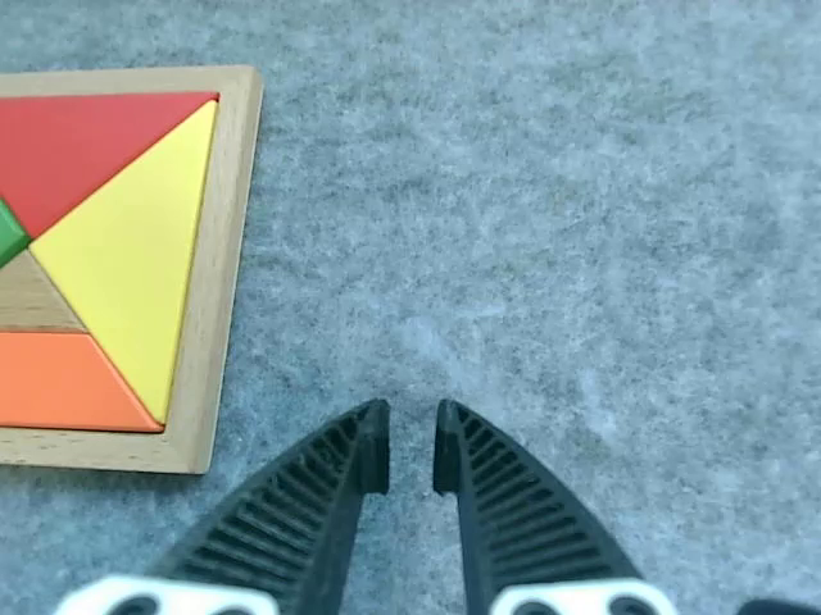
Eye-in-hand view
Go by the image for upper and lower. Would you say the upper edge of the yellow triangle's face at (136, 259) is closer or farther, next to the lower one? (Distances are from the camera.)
Farther
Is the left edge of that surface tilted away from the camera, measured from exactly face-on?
Yes
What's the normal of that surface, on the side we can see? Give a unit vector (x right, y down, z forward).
(-0.10, -0.29, -0.95)
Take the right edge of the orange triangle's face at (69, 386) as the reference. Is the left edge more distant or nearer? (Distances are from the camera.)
More distant
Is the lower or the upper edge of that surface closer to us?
The lower edge
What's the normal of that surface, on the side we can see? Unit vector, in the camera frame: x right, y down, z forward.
(-0.11, -0.27, -0.96)
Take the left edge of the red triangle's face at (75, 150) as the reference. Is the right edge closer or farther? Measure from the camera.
Closer
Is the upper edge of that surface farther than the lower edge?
Yes
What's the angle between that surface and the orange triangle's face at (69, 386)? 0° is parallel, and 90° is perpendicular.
2°
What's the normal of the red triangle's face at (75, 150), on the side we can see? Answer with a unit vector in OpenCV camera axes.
(-0.12, -0.30, -0.95)
